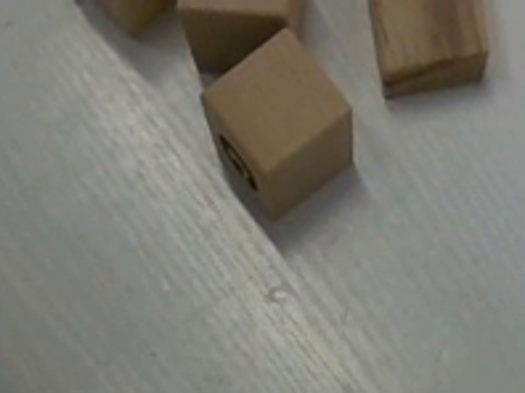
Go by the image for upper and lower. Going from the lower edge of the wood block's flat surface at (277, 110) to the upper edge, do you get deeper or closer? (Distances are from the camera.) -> Deeper.
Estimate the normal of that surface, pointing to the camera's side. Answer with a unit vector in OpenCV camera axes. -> [-0.10, -0.41, -0.91]
